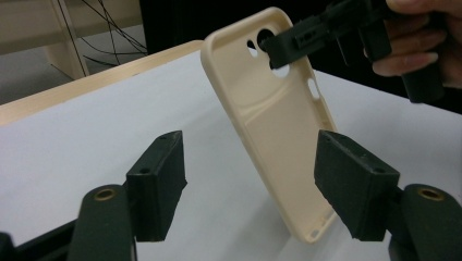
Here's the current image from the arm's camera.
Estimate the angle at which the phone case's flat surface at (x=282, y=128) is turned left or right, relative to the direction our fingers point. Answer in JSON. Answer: {"direction": "right", "degrees": 33}
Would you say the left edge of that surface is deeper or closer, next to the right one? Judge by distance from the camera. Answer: closer
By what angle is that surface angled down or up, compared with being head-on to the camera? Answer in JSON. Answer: {"direction": "up", "degrees": 1}
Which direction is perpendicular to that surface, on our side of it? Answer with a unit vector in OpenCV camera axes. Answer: x=0.52, y=0.00, z=-0.85
